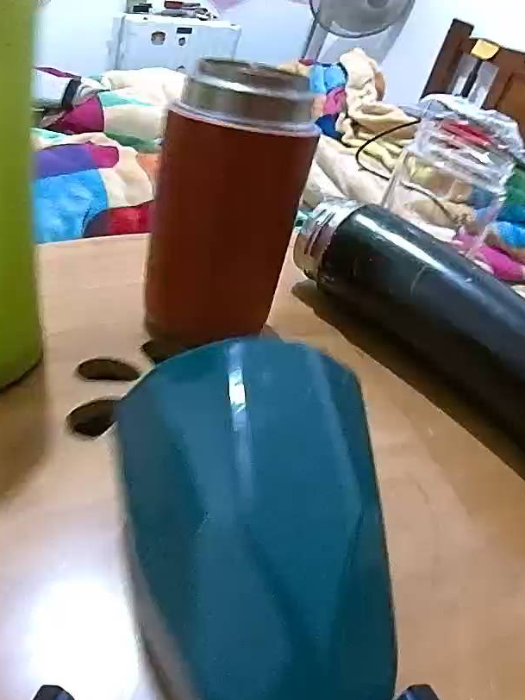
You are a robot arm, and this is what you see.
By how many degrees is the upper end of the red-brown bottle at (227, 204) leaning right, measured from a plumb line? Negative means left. 0
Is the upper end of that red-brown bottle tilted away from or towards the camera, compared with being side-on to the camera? towards
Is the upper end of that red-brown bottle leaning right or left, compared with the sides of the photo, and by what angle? 12 degrees right
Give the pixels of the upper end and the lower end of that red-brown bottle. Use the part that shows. (260, 65) and (198, 348)
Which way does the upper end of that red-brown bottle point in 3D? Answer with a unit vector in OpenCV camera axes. (0.22, -0.78, -0.58)
